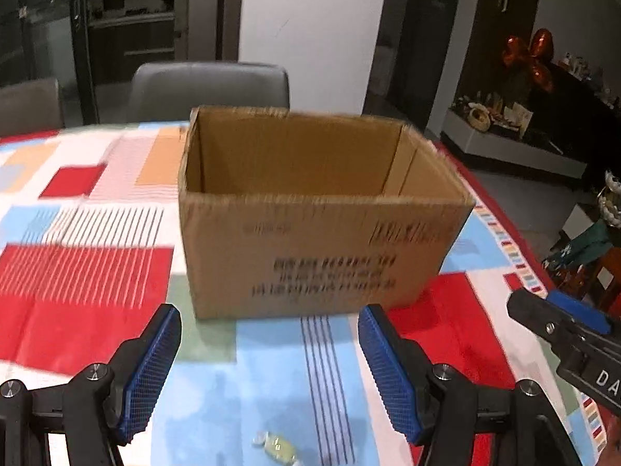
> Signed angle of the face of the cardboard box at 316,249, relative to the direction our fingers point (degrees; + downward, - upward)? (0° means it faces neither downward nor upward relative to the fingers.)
28
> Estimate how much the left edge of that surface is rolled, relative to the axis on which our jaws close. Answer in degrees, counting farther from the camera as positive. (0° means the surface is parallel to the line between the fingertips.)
-5
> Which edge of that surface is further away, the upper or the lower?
Lower
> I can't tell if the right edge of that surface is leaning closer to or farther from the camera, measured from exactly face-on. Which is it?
Farther
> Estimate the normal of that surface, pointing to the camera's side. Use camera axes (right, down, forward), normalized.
(0.19, 0.70, -0.68)
